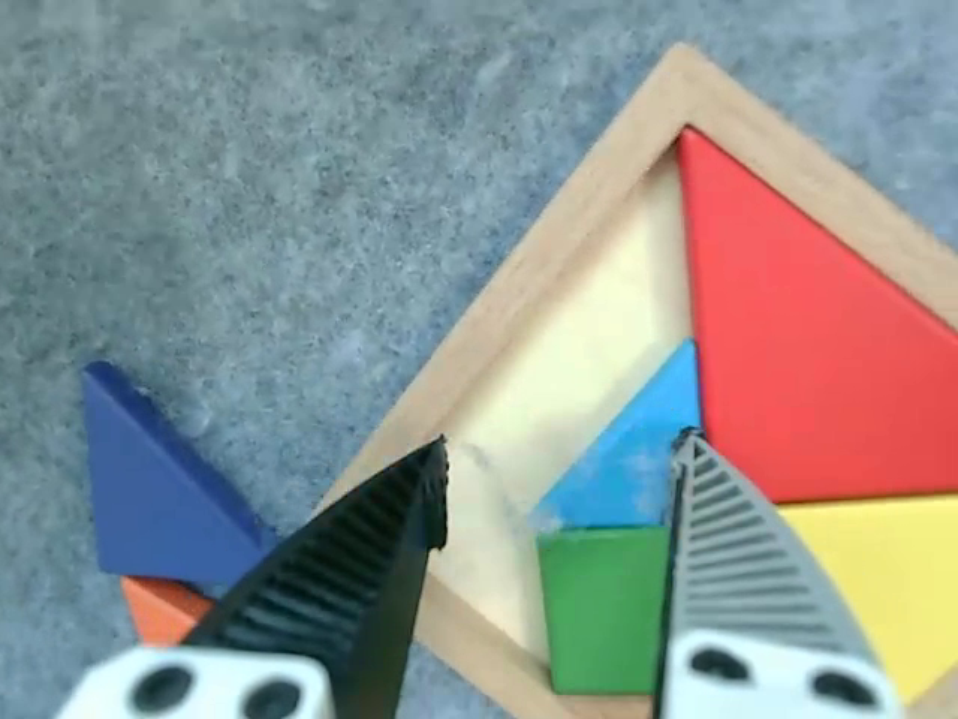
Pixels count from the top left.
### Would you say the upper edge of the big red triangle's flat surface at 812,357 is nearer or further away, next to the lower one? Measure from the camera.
Nearer

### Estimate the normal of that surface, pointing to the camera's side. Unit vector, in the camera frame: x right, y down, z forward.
(-0.15, 0.16, -0.97)

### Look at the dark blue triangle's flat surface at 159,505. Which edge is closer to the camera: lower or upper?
The upper edge

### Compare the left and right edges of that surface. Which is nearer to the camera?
The right edge

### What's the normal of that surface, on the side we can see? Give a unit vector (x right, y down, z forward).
(-0.14, 0.18, -0.97)

